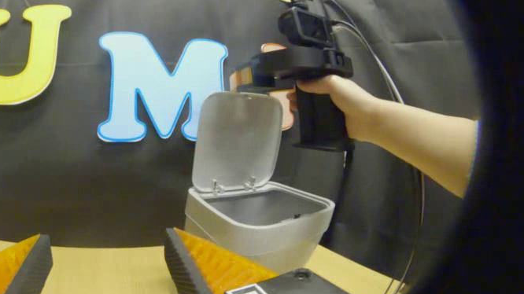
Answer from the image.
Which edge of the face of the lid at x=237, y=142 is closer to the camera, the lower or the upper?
upper

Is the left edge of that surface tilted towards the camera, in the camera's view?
yes

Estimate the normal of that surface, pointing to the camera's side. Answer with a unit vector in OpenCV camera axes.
x=0.65, y=0.15, z=-0.74

